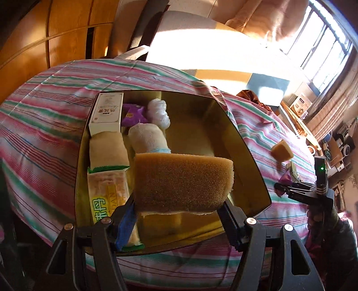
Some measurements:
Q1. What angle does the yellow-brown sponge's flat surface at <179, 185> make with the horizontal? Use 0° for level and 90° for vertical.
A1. 30 degrees

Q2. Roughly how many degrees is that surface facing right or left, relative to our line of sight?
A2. 4 degrees right

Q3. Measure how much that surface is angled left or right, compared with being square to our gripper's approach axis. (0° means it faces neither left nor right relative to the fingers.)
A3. 2 degrees right

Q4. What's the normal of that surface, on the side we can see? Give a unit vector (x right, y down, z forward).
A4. (0.06, -0.20, -0.98)

